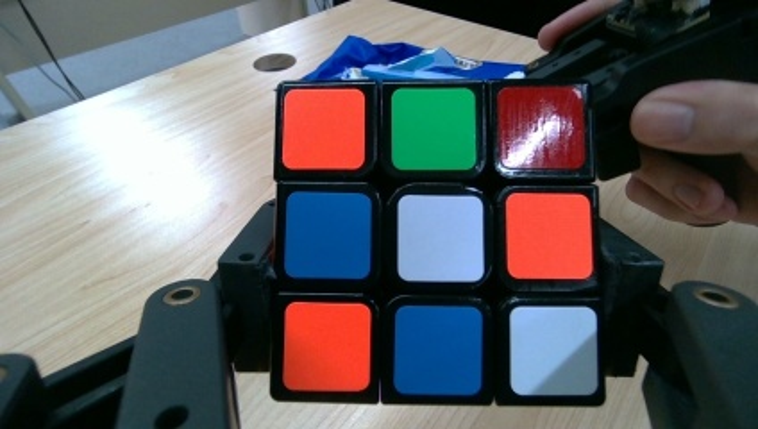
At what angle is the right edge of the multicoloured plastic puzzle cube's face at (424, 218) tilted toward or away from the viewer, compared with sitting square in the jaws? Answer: 4° toward the viewer
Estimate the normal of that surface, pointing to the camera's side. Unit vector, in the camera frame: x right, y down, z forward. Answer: (-0.07, 0.00, -1.00)
